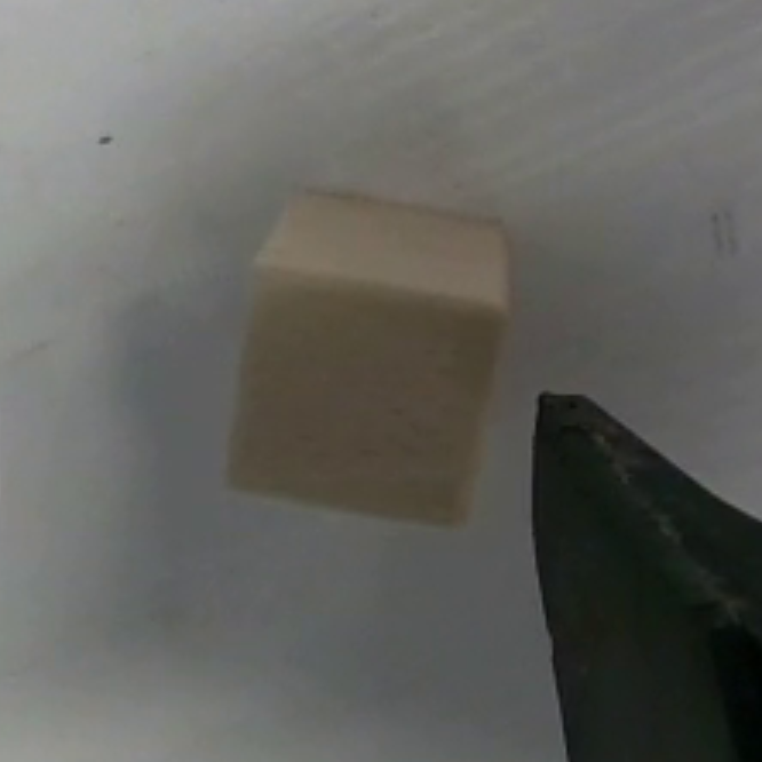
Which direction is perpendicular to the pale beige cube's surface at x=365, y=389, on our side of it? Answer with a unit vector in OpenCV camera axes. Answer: [-0.08, 0.41, -0.91]
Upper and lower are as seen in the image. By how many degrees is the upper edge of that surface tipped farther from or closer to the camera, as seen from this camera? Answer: closer to the camera by 25°
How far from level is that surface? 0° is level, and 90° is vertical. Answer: 1°
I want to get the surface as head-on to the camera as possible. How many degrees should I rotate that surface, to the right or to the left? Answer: turn it to the right by 6°
